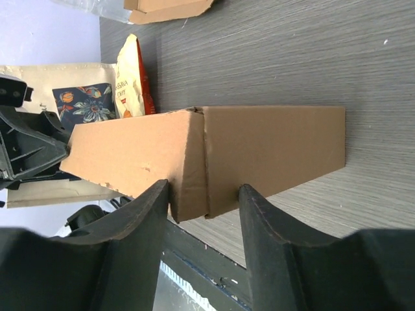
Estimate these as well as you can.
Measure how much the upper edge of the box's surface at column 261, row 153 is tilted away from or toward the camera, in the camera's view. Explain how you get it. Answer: Normal (right, down, forward): [0.64, 0.07, -0.76]
Result: toward by 6°
